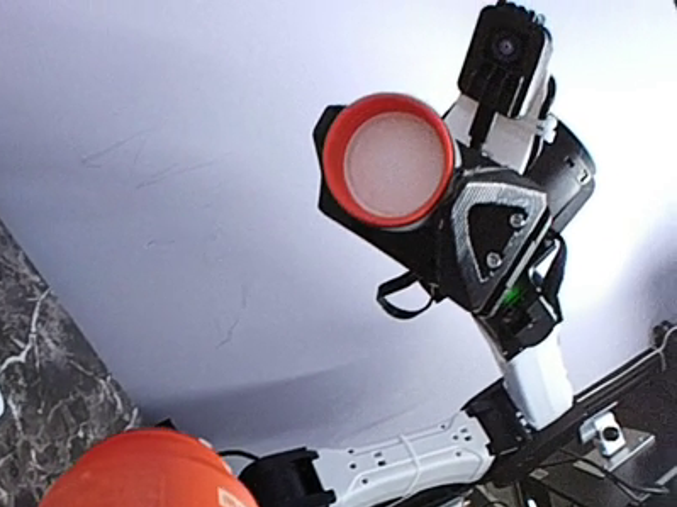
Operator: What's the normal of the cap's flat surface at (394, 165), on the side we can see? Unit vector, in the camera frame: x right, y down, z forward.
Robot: x=-0.43, y=-0.04, z=-0.90
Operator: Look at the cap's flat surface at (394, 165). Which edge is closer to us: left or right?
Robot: The right edge.
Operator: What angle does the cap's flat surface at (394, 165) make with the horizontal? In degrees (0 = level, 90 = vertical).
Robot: 63 degrees.
